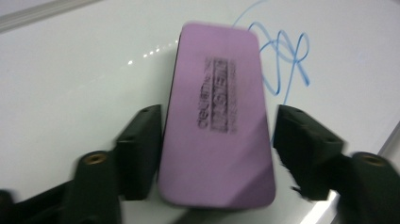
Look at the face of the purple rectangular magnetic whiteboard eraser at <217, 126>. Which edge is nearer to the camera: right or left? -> left
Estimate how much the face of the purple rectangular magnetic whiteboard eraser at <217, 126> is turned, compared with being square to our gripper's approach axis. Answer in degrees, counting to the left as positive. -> -7
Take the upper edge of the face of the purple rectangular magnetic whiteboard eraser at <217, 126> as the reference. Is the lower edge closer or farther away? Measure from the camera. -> closer
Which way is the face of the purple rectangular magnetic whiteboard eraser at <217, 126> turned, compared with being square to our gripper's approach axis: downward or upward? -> up
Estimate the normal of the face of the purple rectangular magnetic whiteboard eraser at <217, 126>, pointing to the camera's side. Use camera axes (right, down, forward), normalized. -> (0.09, -0.44, -0.89)
